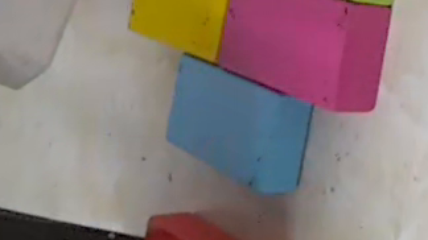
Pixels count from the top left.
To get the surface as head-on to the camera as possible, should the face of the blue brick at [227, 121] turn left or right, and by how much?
turn it right by 58 deg

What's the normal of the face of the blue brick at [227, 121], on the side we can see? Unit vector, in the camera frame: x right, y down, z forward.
[-0.86, -0.04, -0.51]

